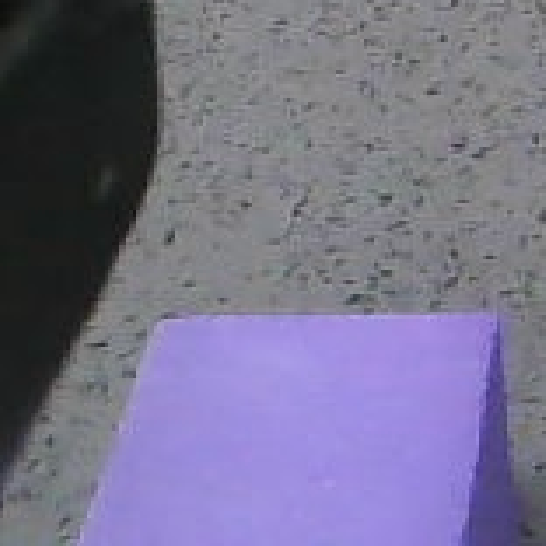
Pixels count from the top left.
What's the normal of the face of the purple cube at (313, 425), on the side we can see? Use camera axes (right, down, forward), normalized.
x=-0.14, y=-0.68, z=-0.72
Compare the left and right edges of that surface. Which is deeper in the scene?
Left
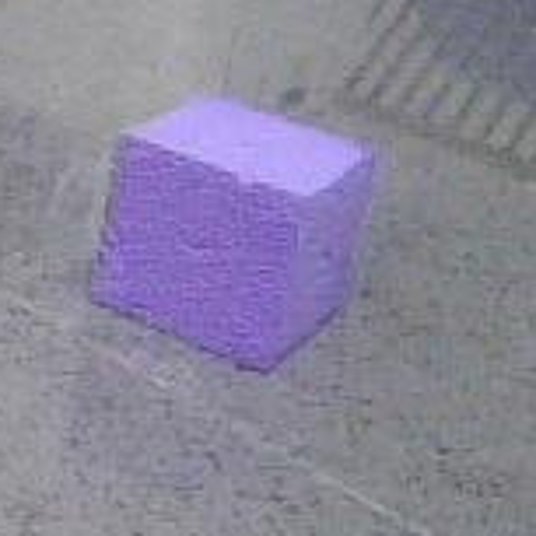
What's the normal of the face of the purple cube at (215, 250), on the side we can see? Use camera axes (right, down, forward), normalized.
x=-0.38, y=0.31, z=-0.87
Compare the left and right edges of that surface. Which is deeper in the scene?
Left
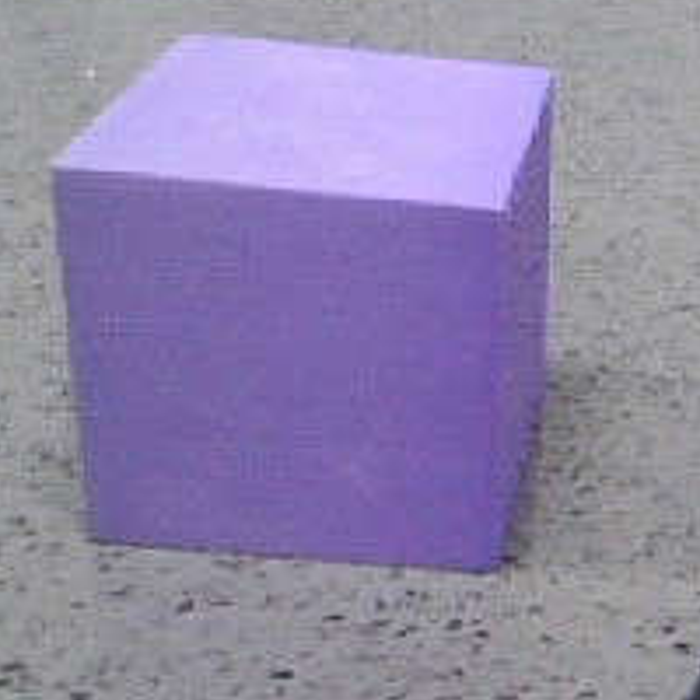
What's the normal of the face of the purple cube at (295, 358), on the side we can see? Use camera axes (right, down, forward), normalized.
x=-0.21, y=0.44, z=-0.87
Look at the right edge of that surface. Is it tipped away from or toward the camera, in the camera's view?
Toward
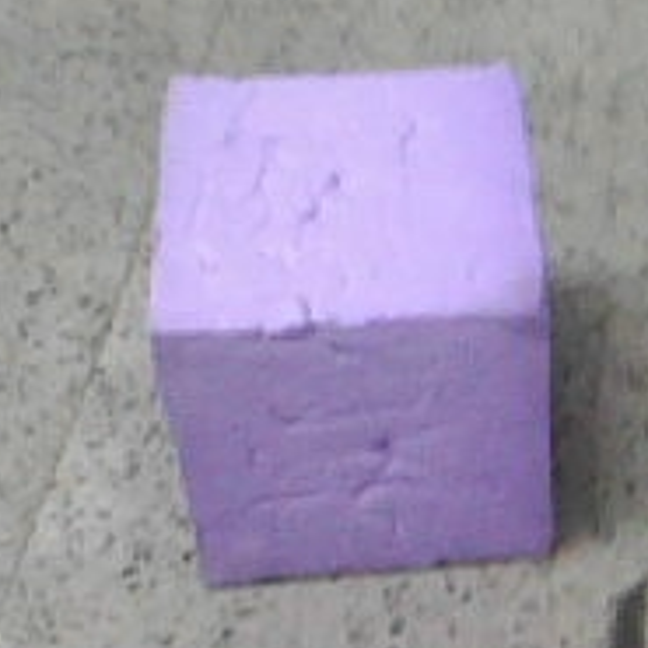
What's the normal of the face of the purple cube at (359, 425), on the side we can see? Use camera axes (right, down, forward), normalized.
x=0.01, y=0.67, z=-0.74
